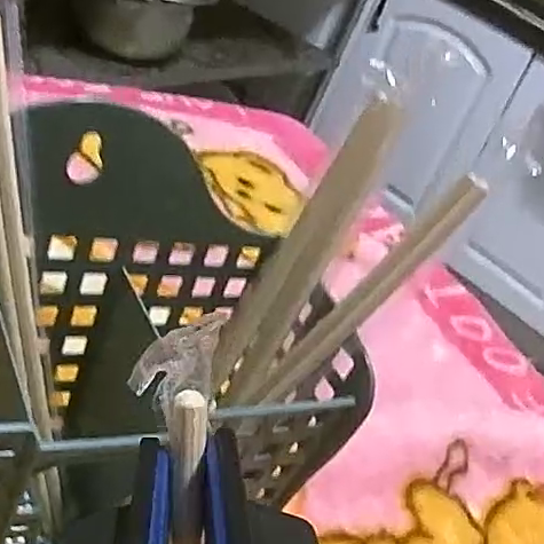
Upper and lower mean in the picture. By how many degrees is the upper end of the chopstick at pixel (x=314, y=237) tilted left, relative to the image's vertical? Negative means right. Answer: -31
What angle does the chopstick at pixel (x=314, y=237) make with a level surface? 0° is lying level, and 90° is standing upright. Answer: 67°
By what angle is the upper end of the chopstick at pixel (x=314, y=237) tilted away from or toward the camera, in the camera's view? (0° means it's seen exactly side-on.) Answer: 4° toward
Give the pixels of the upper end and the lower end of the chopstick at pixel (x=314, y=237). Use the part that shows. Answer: (x=396, y=97) and (x=228, y=376)
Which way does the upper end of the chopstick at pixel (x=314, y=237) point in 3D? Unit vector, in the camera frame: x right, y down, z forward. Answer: (0.51, -0.85, -0.14)
